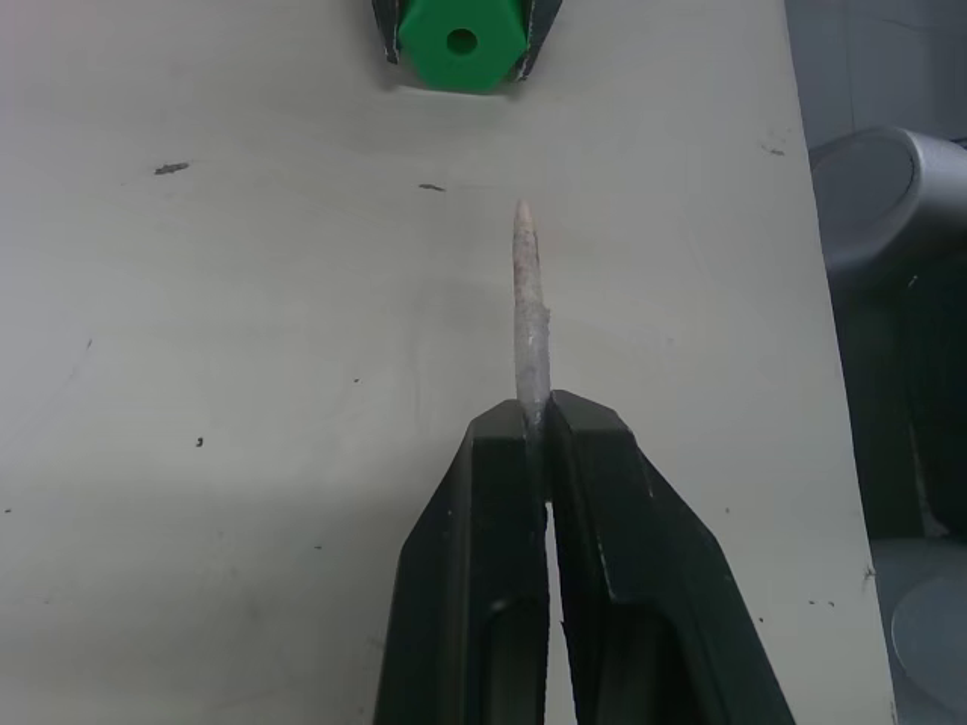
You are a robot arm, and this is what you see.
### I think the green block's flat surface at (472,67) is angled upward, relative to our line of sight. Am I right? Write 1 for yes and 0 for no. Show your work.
Normal (right, down, forward): (-0.02, 0.92, -0.40)
Result: 0

